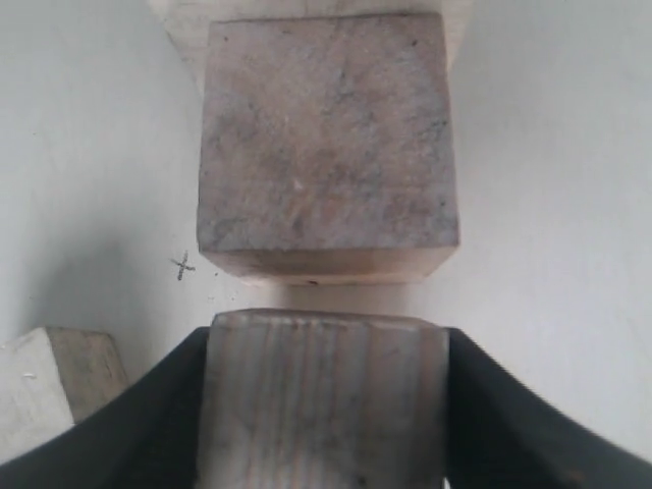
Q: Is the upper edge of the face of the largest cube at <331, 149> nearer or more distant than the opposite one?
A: More distant.
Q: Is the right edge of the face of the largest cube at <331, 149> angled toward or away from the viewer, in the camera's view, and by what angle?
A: Toward the viewer by 3°.
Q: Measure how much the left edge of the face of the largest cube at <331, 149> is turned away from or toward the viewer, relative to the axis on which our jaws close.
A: Away from the viewer by 5°.
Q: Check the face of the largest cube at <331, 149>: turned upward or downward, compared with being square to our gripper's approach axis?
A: Upward.
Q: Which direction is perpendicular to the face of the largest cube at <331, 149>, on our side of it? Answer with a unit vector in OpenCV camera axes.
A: [-0.05, -0.22, -0.97]
